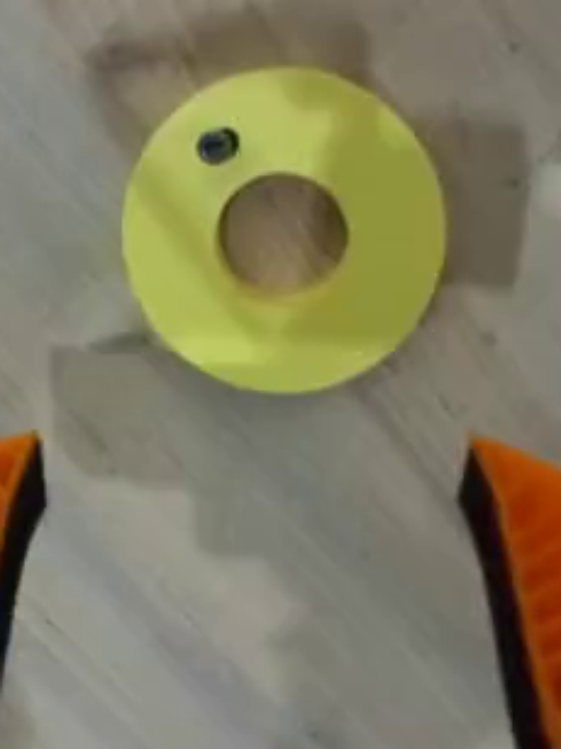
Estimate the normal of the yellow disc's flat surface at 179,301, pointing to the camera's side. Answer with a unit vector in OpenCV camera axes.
x=-0.04, y=0.32, z=-0.94
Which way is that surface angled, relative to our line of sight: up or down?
down
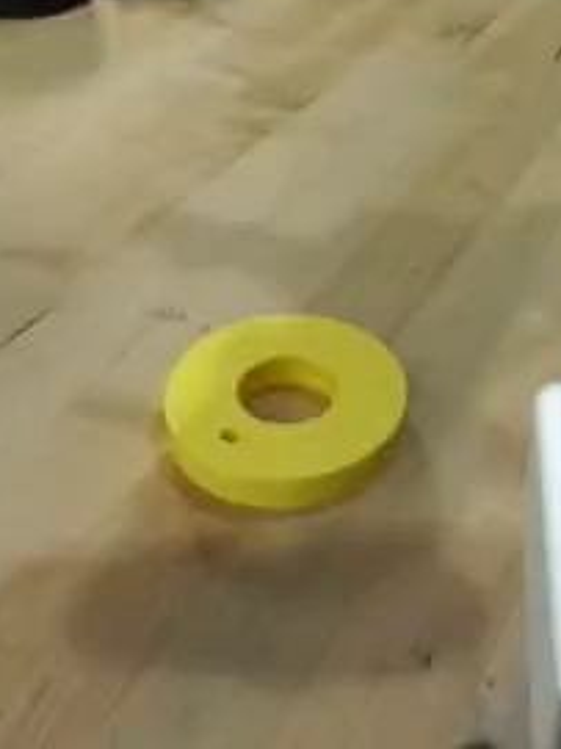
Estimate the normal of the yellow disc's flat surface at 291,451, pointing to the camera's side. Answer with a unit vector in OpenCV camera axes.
x=-0.04, y=-0.73, z=-0.68
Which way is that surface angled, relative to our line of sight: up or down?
up
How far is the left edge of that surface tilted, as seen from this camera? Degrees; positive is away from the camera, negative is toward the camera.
3
